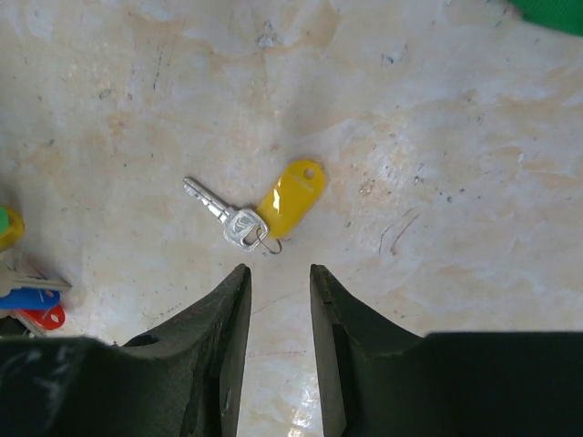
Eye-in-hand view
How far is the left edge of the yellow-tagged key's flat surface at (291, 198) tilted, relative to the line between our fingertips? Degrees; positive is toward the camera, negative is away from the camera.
-5
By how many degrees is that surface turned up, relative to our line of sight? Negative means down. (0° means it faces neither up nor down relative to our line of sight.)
-16
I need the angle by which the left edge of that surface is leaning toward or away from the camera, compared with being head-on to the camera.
5 degrees away from the camera
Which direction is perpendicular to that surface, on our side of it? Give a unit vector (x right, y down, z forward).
[-0.08, 0.32, -0.94]
